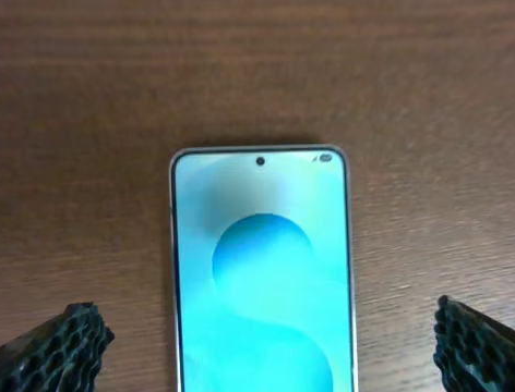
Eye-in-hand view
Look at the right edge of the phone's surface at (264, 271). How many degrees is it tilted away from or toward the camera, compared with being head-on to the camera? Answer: 3° away.
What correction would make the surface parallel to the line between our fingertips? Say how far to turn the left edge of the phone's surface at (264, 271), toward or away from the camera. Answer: Turn it 4° away from the camera.
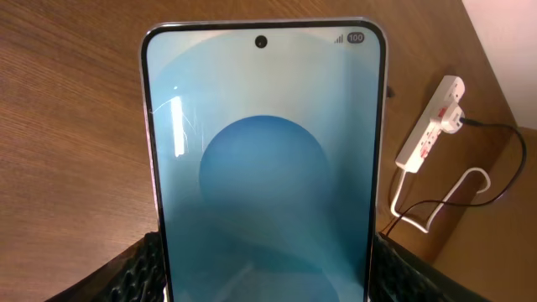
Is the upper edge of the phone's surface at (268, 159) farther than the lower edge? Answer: No.
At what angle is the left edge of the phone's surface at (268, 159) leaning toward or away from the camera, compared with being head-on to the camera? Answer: 1° away.
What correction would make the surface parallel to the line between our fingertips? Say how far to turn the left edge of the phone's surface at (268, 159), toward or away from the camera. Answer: 0°.
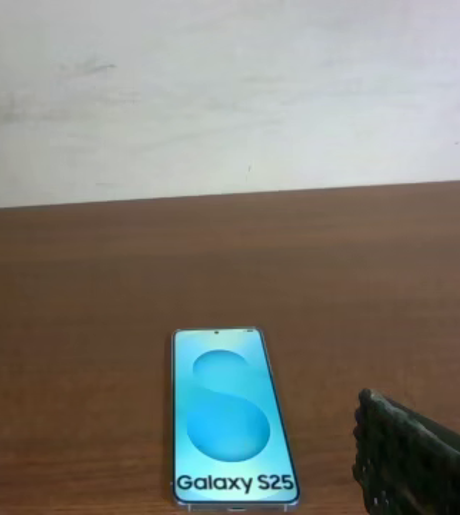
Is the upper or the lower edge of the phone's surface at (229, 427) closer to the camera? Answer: Lower.
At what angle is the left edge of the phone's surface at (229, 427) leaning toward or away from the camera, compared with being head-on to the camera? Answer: 3° toward.
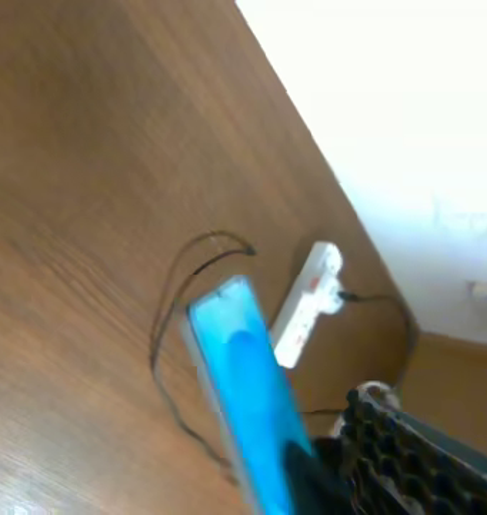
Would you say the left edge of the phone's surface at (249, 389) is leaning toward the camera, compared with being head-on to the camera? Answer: Yes.
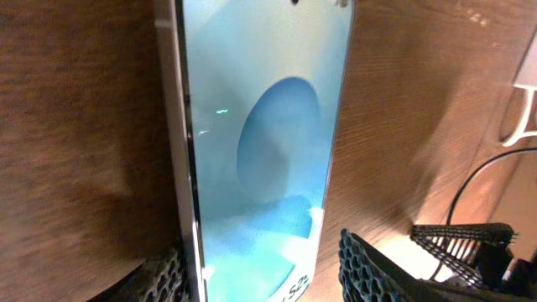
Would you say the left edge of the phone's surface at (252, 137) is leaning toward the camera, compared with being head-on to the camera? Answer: Yes.
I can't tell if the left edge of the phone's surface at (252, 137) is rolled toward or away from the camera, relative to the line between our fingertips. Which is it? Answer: Toward.
